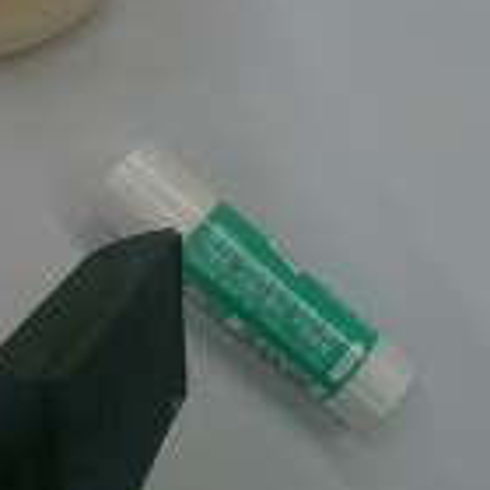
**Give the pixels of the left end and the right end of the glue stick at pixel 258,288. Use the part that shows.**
123,159 and 390,413

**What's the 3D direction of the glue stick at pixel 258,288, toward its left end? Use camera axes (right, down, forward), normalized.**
[-0.72, -0.69, 0.01]

